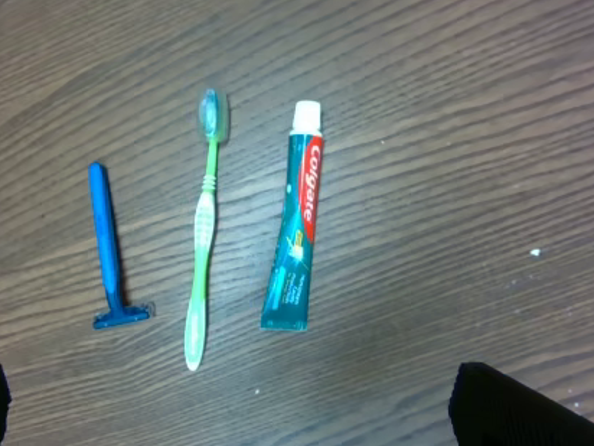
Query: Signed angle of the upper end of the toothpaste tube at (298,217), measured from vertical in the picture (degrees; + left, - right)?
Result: -7
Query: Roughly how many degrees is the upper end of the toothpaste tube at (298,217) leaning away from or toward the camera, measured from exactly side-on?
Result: Away by 2 degrees
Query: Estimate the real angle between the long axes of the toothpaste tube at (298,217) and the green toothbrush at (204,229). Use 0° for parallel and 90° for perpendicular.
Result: 2 degrees
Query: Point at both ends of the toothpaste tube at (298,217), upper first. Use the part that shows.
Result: (311,101) and (284,331)
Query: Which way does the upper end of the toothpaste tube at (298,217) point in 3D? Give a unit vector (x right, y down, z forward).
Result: [0.12, -0.99, 0.02]
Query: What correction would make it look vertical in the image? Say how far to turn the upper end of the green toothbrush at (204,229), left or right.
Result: Turn it left by 6 degrees
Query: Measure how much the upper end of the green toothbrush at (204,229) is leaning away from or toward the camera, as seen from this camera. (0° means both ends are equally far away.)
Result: 0 degrees
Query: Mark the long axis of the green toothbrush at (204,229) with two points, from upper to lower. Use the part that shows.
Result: (218,90) and (191,370)
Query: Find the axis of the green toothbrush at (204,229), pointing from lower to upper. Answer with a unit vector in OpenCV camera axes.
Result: [0.09, -1.00, 0.04]
